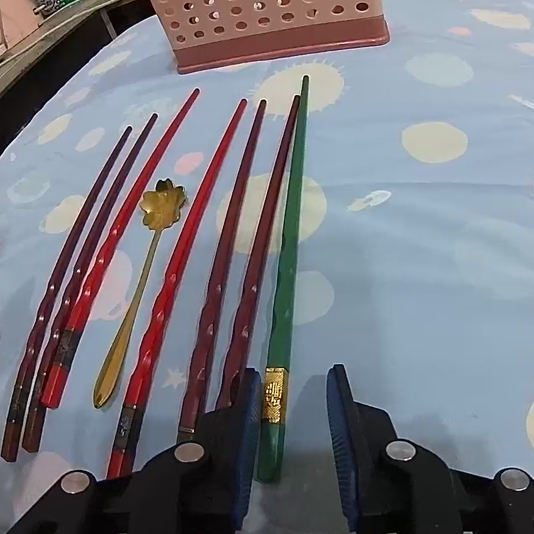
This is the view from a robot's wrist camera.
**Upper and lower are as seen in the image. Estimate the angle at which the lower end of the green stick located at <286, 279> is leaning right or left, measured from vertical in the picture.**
5° left.

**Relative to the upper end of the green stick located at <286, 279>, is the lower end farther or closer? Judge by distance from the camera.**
Closer.

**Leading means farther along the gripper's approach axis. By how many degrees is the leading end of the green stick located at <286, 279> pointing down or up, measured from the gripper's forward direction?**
44° up.

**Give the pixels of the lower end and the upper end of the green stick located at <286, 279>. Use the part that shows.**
<268, 482> and <306, 76>

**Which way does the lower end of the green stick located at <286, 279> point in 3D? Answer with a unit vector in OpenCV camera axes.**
[-0.11, 0.83, -0.55]

